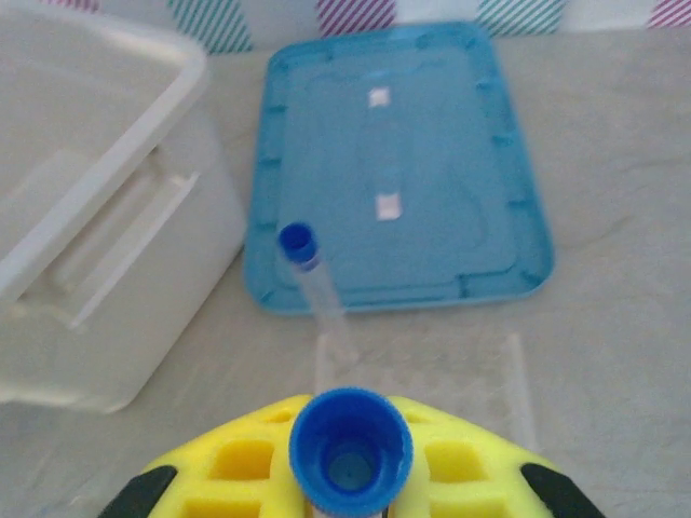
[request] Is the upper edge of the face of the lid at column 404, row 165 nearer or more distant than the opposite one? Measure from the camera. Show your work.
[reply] Normal (right, down, forward): [-0.13, -0.48, -0.87]
Result: more distant
